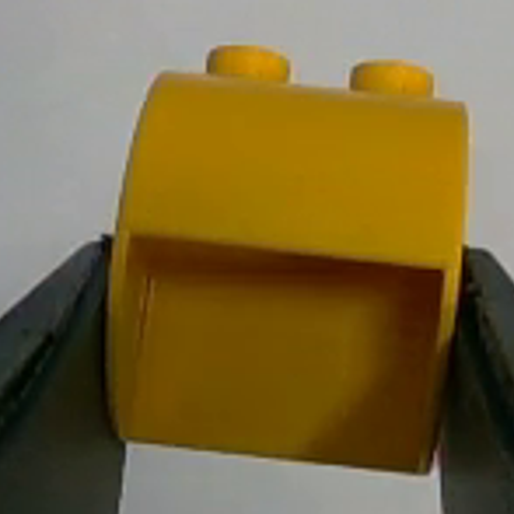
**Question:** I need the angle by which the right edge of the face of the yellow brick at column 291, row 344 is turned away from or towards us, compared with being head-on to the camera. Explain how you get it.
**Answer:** Normal (right, down, forward): [-0.11, 0.26, -0.96]
Result: Towards us by 5°

